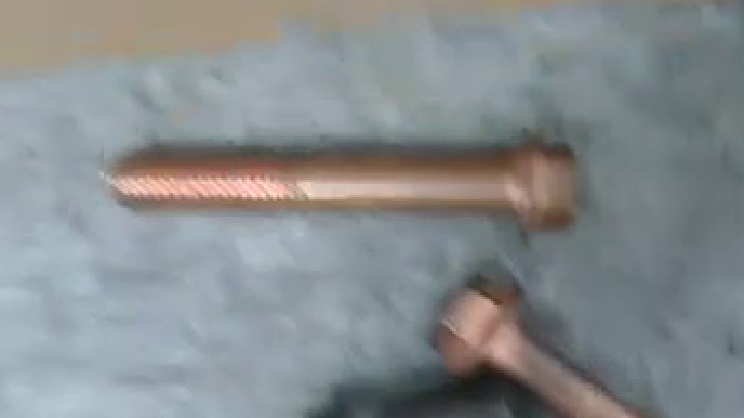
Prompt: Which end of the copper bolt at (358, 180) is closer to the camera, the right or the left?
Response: the right end

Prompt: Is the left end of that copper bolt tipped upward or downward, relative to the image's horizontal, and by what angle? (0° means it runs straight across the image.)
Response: downward by 1 degree

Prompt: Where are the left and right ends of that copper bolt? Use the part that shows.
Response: (109, 183) and (575, 178)

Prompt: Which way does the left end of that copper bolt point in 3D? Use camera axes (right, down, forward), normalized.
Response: x=-0.99, y=0.05, z=0.13

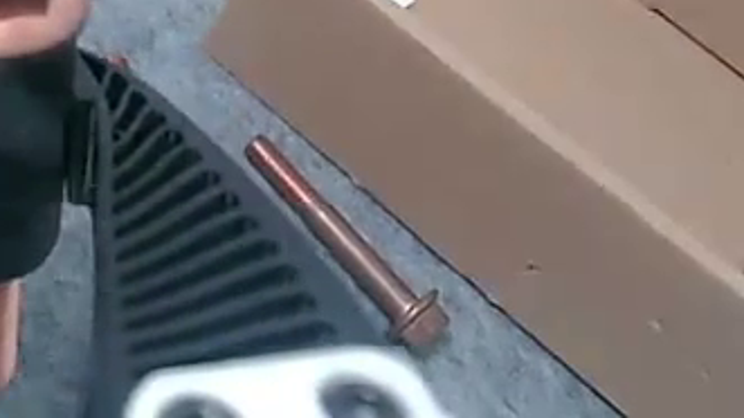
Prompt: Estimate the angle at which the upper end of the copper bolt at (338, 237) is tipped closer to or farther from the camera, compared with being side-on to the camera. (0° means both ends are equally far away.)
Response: farther from the camera by 5 degrees

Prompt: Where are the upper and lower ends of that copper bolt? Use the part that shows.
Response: (251, 141) and (435, 342)

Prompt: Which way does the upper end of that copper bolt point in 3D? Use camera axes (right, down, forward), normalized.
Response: x=-0.69, y=-0.72, z=0.09

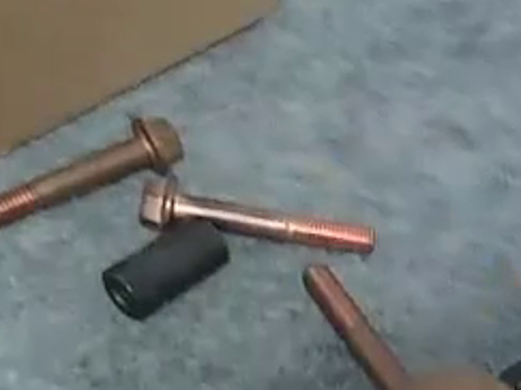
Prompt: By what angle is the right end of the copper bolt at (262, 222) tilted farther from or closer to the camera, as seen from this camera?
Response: farther from the camera by 4 degrees

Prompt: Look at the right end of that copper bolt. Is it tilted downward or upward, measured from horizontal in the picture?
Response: downward

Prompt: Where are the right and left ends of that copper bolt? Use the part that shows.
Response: (374, 244) and (142, 198)

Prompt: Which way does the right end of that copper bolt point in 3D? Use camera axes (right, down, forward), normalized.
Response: x=0.98, y=0.19, z=0.06

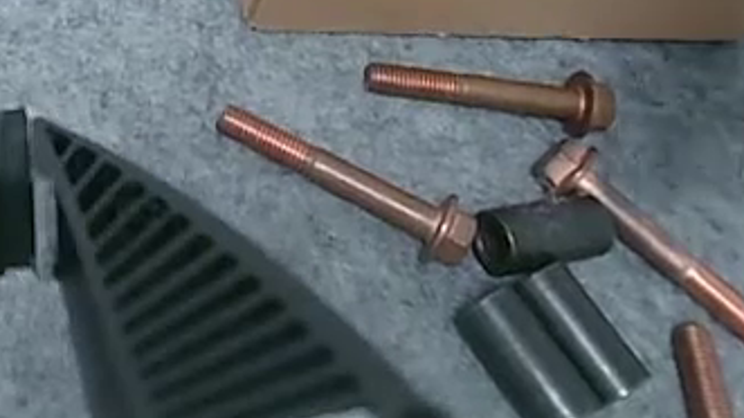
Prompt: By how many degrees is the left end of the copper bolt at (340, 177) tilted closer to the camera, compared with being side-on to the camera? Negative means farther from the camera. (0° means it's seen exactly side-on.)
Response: 1

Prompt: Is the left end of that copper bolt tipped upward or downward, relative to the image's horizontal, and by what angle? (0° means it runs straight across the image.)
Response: upward by 27 degrees

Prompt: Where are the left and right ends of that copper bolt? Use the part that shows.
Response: (220, 115) and (470, 245)

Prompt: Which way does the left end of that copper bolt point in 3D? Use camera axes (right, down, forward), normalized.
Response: x=-0.89, y=-0.45, z=-0.06

